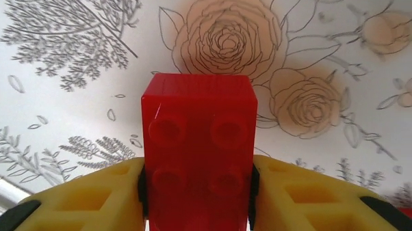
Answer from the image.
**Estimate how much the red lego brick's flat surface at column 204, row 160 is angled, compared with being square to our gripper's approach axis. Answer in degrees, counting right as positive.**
-1

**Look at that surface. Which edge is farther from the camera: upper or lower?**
Lower

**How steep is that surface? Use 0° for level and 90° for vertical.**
6°

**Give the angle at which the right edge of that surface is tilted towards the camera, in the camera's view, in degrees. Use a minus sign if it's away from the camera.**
-1

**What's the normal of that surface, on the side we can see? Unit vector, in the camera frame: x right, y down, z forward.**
[0.02, 0.38, -0.92]

